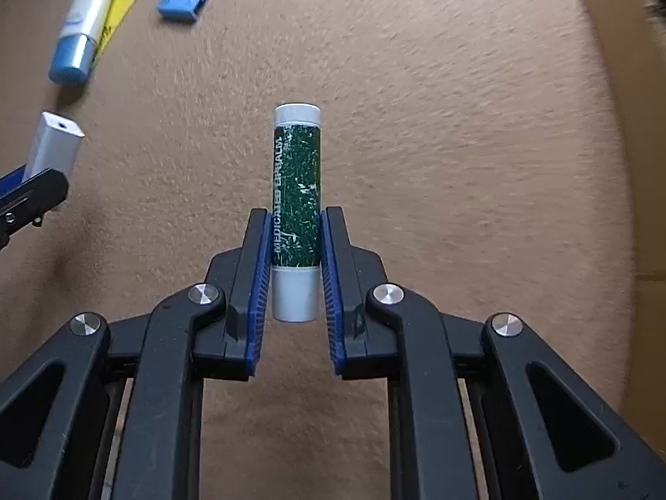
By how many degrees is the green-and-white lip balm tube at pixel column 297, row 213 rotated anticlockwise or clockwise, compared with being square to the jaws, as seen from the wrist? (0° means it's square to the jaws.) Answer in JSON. {"direction": "clockwise", "degrees": 2}
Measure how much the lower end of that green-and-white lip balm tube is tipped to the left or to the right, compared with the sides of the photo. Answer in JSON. {"direction": "left", "degrees": 2}
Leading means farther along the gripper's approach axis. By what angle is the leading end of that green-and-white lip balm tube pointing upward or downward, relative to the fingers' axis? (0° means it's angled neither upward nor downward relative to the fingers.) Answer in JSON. {"direction": "up", "degrees": 58}
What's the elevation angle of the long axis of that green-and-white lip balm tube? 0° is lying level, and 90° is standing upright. 3°
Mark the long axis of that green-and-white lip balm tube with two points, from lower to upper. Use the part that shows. column 294, row 322 and column 300, row 103
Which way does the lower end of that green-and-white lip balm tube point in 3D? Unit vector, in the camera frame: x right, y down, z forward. (-0.01, 1.00, 0.03)
